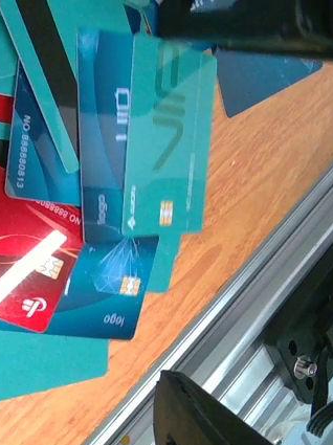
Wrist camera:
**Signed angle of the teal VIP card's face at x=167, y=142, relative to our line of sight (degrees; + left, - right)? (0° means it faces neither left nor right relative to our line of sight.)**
-46

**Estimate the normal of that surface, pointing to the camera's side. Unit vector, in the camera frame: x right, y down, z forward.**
[0.72, 0.13, -0.68]

